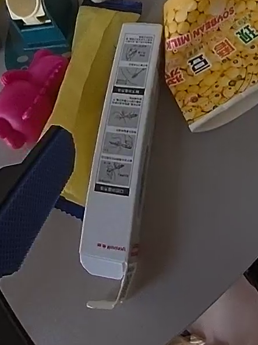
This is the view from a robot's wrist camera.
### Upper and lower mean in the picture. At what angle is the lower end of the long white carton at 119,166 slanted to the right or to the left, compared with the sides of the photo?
left by 8°

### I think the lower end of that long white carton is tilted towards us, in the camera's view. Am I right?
yep

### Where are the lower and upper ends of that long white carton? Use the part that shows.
102,309 and 145,21

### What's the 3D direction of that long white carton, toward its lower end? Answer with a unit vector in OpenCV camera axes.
[-0.15, 0.97, -0.18]

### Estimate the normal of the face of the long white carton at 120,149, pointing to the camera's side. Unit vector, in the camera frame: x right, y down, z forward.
[-0.25, -0.22, -0.94]

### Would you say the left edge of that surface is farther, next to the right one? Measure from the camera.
yep

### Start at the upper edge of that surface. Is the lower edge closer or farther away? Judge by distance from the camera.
closer

